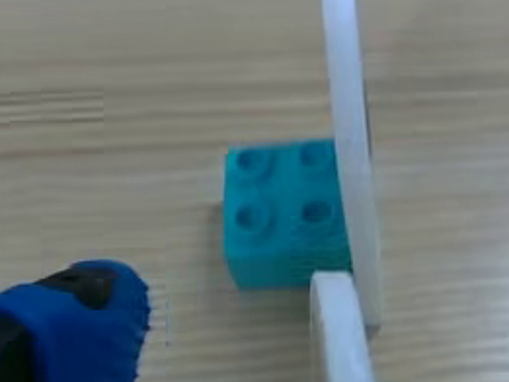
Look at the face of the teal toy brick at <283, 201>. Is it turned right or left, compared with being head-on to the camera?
Left
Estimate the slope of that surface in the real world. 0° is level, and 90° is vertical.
4°
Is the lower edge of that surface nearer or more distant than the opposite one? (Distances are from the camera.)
Nearer
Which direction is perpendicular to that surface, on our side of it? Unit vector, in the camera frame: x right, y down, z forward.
(-0.20, -0.47, -0.86)
